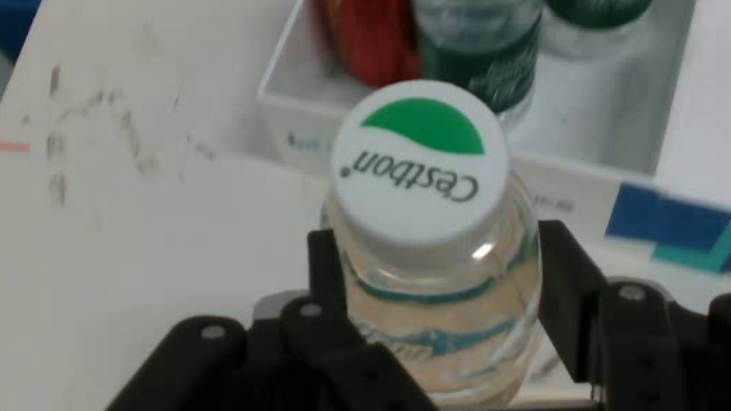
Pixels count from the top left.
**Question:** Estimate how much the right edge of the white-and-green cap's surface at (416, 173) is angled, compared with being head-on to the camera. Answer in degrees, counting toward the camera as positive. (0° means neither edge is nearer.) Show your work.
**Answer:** Normal (right, down, forward): (-0.15, -0.43, -0.89)
Result: 6

